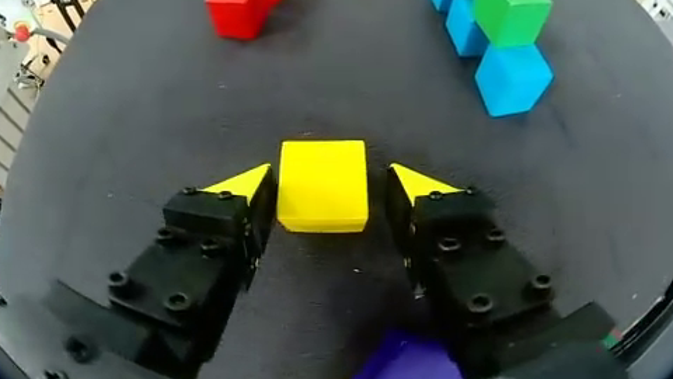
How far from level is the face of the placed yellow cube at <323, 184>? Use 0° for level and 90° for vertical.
3 degrees
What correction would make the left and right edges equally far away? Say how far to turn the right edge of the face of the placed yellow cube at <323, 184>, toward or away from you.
turn it away from me by 4 degrees
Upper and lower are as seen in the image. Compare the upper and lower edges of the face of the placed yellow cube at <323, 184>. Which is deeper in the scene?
upper
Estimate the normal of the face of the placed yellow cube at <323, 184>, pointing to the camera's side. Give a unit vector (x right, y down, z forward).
(-0.03, -0.26, -0.96)
